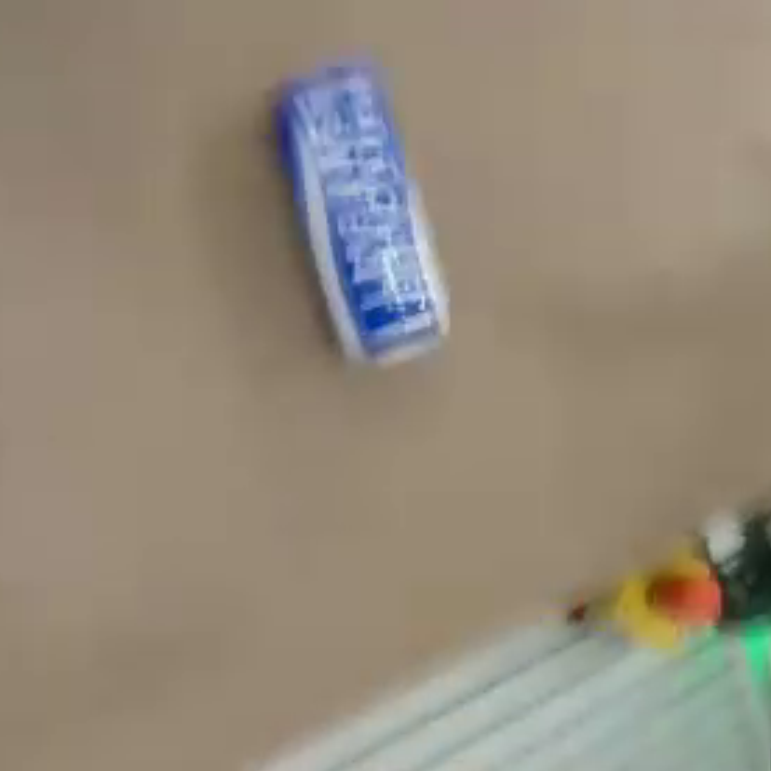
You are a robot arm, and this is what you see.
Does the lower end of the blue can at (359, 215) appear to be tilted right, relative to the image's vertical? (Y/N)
Y
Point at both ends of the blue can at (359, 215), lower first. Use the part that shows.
(405, 359) and (316, 70)
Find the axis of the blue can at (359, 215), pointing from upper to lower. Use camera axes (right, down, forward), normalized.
[0.33, 0.94, 0.08]
